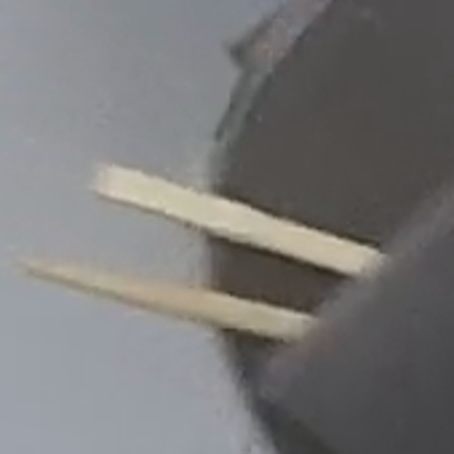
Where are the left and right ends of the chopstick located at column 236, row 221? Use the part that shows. column 94, row 175 and column 378, row 267
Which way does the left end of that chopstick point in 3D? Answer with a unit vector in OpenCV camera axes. x=-0.95, y=-0.31, z=0.04
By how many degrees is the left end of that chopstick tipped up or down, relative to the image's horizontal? 18 degrees up
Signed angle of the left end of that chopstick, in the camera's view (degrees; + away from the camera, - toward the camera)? 2
